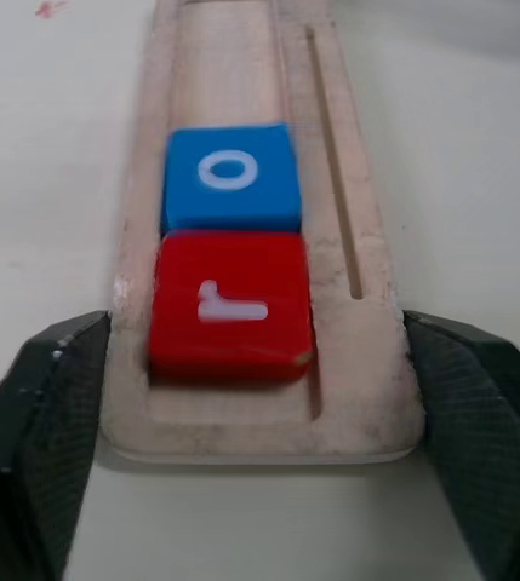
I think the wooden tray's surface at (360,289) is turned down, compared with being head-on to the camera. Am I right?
No
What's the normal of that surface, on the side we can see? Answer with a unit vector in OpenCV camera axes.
x=0.04, y=-0.52, z=-0.85
